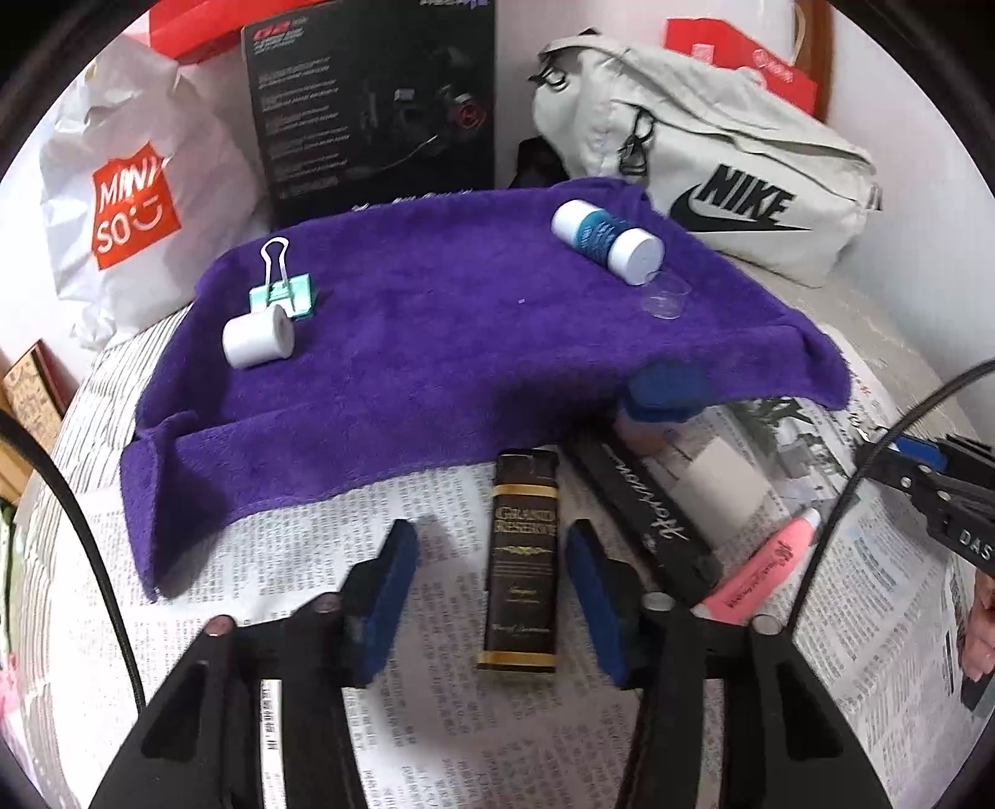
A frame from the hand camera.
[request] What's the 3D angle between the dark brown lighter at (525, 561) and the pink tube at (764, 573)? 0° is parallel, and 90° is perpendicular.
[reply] 61°
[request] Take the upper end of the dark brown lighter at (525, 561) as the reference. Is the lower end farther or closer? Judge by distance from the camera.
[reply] closer
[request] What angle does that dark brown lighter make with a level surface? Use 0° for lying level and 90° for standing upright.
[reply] 2°
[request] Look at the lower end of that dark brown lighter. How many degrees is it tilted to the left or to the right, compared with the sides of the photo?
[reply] to the left by 2°
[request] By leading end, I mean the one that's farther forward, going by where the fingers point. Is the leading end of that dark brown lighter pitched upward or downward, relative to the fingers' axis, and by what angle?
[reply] upward by 40°
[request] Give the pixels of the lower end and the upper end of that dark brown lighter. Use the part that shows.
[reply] (520, 672) and (528, 448)
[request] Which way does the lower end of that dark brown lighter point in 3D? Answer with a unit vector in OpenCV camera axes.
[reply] [-0.06, 0.78, -0.63]
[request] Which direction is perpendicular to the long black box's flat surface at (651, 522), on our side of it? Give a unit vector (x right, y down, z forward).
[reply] [-0.11, -0.64, -0.76]
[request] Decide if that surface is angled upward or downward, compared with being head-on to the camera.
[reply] upward
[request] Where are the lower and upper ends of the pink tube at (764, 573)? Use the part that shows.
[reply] (704, 628) and (819, 512)
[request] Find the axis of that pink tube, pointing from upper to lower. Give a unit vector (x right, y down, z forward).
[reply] [-0.90, 0.33, -0.29]
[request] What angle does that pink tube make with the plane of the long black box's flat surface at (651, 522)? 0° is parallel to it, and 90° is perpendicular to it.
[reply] 6°
